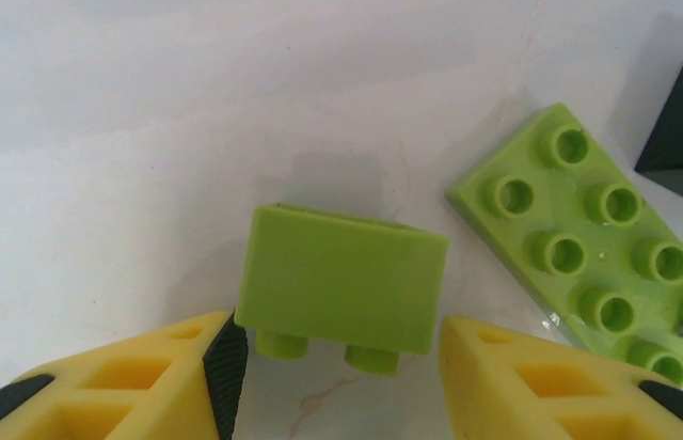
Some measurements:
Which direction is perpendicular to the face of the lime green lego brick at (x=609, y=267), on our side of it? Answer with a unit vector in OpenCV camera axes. [-0.03, 0.10, -0.99]
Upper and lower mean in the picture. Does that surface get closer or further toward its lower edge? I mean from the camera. further
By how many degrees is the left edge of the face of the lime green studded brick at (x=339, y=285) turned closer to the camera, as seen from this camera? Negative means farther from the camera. 3
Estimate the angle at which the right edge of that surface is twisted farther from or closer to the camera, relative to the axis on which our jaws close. farther by 3 degrees
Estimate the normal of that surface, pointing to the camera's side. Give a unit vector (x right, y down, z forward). [0.05, 0.07, -1.00]
